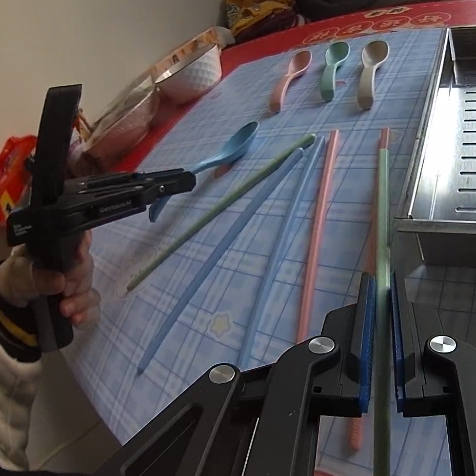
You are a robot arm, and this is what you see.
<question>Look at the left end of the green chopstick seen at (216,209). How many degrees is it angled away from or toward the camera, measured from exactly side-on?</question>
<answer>7 deg away from the camera</answer>
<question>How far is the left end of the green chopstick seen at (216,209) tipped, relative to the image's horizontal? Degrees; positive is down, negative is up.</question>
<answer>40</answer>
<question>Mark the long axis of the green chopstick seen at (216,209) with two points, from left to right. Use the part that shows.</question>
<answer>(127,290) and (315,135)</answer>
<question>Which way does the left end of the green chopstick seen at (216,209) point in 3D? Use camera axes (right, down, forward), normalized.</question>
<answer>[-0.78, 0.62, 0.11]</answer>
